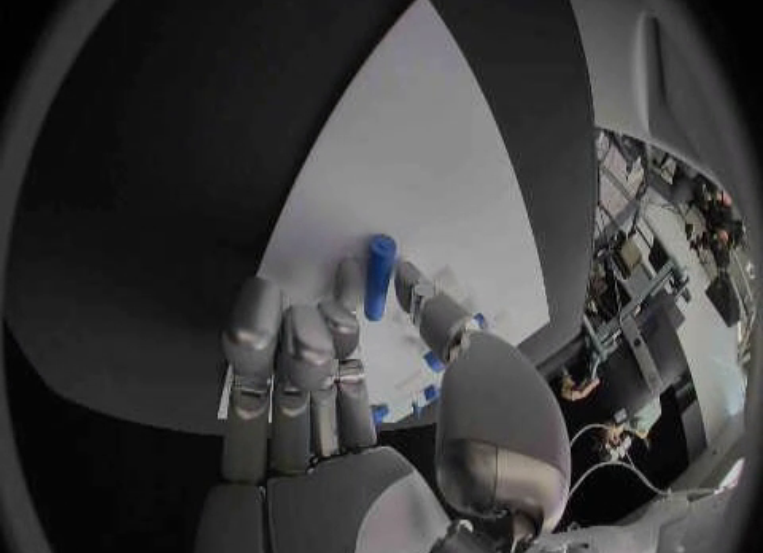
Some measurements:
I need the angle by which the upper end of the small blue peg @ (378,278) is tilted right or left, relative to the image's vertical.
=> 8° right
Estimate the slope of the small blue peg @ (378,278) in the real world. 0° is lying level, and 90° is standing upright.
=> 3°
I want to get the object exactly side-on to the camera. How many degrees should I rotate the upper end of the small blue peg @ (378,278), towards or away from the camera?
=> Turn it 45° away from the camera
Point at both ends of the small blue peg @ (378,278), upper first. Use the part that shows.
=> (384,234) and (372,321)
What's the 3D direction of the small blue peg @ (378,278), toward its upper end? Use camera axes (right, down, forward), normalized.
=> (0.13, -0.72, -0.68)
